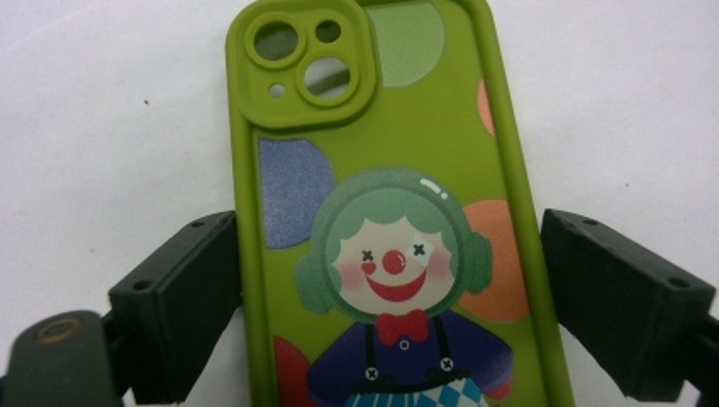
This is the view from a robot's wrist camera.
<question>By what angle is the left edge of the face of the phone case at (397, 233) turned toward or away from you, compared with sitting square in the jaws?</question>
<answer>Away from me by 1°</answer>
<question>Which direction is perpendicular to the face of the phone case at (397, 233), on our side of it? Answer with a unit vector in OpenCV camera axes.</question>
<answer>(-0.02, -0.16, -0.99)</answer>
